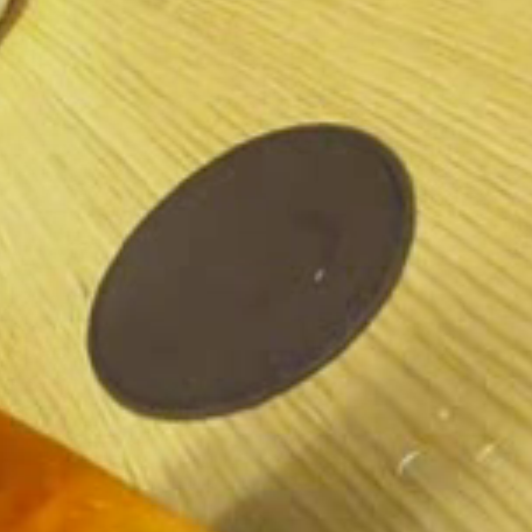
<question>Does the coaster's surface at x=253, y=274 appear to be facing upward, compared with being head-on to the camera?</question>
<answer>Yes.</answer>
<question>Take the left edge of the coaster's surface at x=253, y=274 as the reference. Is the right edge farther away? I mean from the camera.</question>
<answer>No.</answer>
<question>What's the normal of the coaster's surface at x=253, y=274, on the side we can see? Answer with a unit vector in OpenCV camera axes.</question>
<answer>[-0.51, -0.47, -0.72]</answer>
